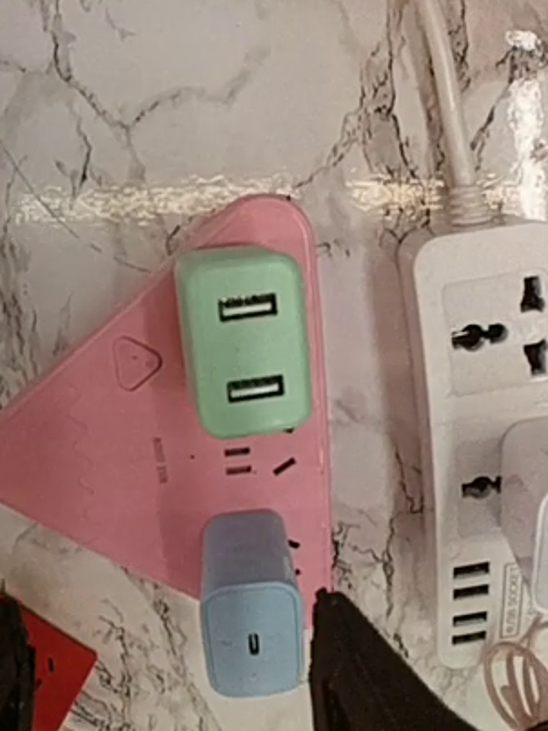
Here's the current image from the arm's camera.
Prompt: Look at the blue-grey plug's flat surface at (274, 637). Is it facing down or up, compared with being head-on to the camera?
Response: down

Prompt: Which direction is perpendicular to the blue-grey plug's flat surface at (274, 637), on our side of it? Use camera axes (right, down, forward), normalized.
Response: (0.03, 0.24, -0.97)

